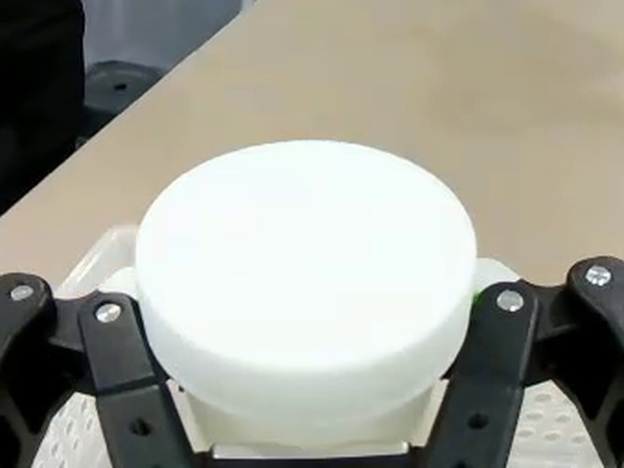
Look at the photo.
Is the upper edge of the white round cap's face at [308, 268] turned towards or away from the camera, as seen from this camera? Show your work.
Normal (right, down, forward): [-0.04, -0.70, -0.71]
Result: Away from the camera.

